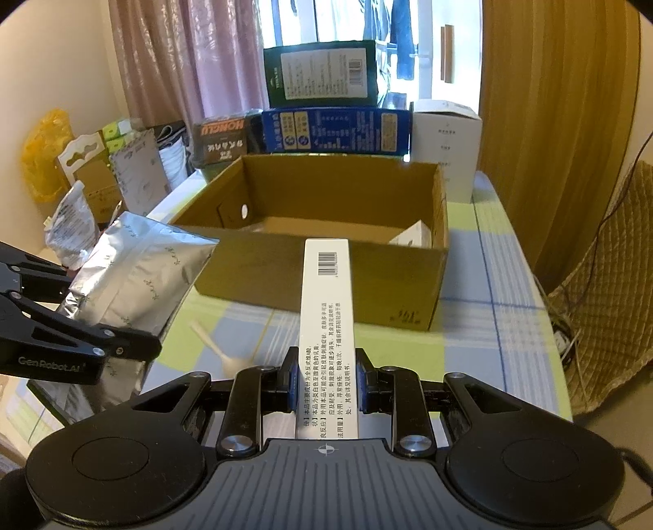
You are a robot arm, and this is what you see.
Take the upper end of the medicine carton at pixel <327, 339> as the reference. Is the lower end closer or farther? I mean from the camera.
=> Closer.
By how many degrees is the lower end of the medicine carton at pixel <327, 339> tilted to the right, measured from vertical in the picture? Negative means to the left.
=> 1
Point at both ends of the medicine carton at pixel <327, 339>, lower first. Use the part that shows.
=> <328, 439> and <326, 238>
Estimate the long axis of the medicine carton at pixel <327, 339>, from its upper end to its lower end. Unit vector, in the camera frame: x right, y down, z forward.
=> x=0.01, y=0.74, z=-0.68
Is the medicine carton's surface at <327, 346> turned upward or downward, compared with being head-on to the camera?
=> Upward.
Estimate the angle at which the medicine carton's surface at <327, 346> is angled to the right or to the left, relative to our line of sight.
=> To the left by 1°.
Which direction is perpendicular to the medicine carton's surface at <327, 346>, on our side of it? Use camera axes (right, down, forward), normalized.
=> x=-0.02, y=-0.68, z=-0.74
